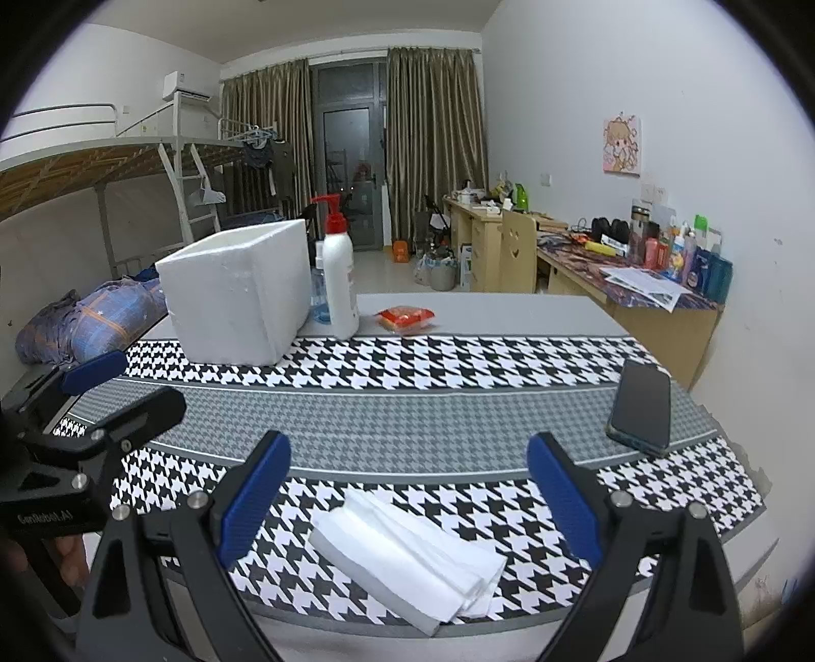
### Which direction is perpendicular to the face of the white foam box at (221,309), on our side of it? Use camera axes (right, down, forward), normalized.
[-0.05, 0.48, -0.87]

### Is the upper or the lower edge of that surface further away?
Lower.

